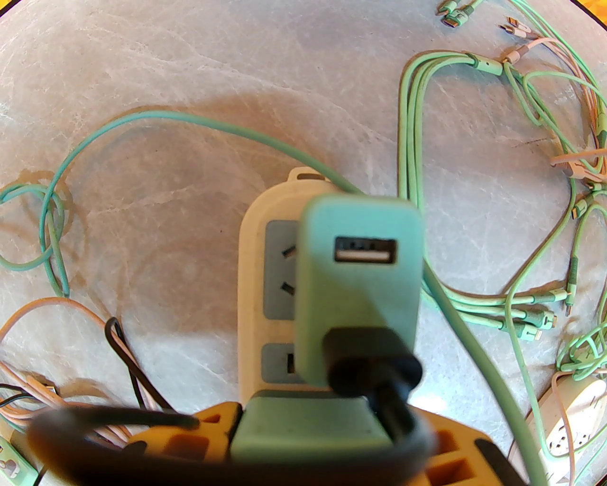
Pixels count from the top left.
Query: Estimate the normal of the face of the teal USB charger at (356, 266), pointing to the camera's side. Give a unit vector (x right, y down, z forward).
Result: x=0.01, y=0.03, z=-1.00
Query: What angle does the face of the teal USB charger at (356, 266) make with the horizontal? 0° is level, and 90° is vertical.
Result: 5°
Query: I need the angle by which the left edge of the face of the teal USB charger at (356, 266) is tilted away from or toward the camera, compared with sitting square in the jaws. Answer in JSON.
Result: {"direction": "away", "degrees": 3}
